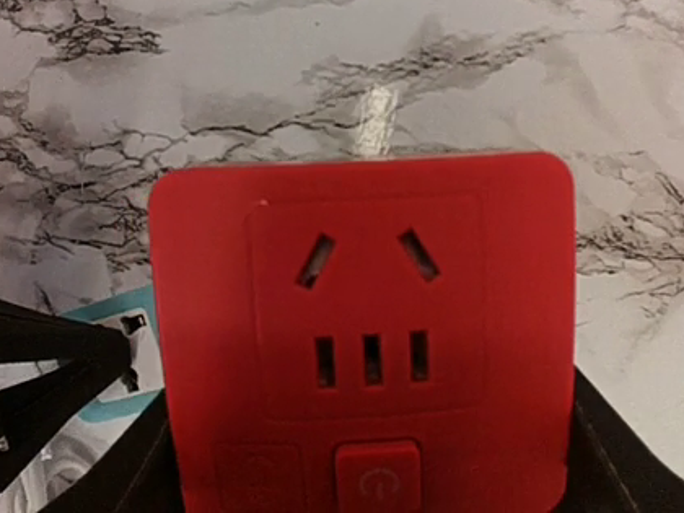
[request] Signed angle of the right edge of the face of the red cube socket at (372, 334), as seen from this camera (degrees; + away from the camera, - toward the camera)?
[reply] 4
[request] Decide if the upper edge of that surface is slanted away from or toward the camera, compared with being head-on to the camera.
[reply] toward
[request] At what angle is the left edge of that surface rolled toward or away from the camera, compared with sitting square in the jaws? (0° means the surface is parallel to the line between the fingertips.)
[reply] 2 deg toward
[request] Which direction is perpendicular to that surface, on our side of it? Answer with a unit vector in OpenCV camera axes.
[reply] [0.02, 0.17, -0.99]
